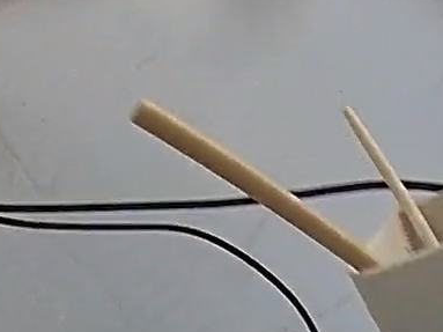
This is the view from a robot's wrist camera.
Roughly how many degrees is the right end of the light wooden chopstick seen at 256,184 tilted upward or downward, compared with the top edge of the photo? 34 deg down
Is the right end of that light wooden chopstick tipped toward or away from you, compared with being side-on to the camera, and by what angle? 21 deg away
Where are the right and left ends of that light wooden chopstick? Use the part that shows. 373,268 and 136,107
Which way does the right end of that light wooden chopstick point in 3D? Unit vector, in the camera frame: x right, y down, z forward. (0.78, 0.55, 0.29)
